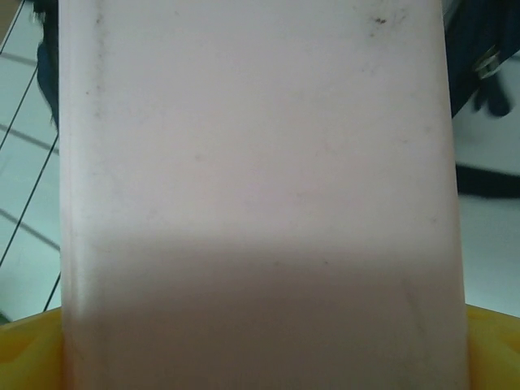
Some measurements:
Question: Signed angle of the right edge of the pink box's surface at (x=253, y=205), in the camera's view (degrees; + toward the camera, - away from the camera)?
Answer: 1

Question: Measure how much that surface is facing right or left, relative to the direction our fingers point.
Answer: right by 1°

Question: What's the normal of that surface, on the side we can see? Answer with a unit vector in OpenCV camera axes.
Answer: x=0.00, y=-0.10, z=-1.00

